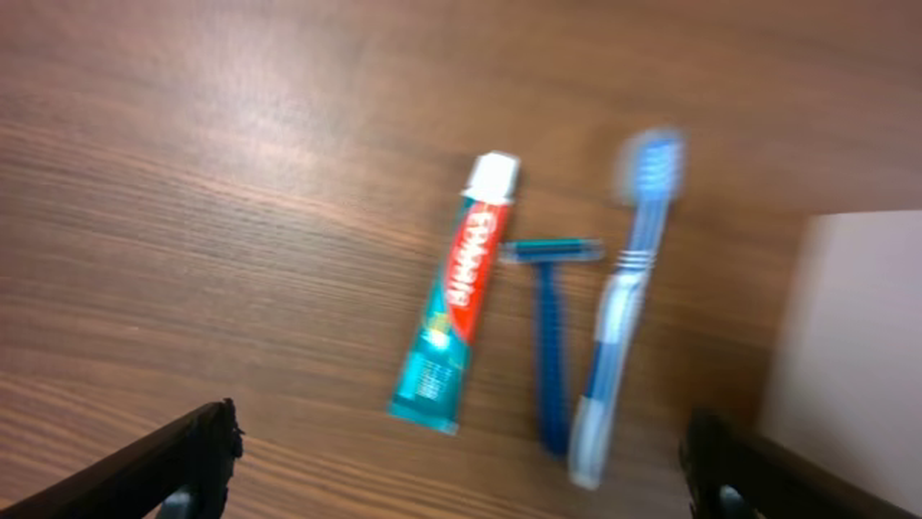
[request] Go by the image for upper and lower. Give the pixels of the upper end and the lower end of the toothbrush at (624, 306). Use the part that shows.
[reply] (668, 129) and (577, 485)
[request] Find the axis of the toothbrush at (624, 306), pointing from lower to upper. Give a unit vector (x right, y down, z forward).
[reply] x=0.23, y=-0.97, z=-0.06
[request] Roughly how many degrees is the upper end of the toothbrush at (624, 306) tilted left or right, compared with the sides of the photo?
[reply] right by 14 degrees
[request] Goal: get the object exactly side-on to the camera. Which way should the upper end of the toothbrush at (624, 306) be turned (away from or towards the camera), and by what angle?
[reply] turn it away from the camera by 5 degrees
